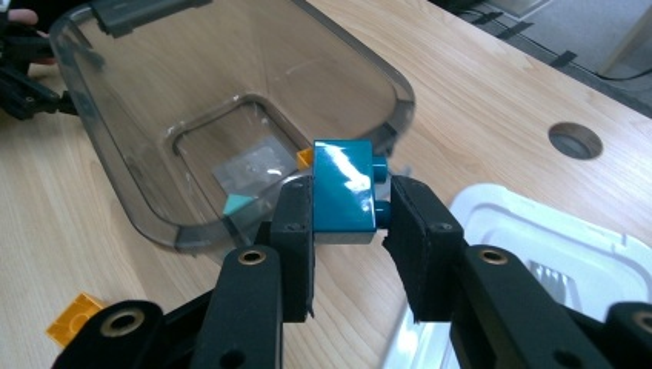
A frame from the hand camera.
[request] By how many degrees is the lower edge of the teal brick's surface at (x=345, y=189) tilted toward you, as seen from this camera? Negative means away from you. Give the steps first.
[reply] Normal (right, down, forward): (-0.04, -0.47, -0.88)
Result: 27
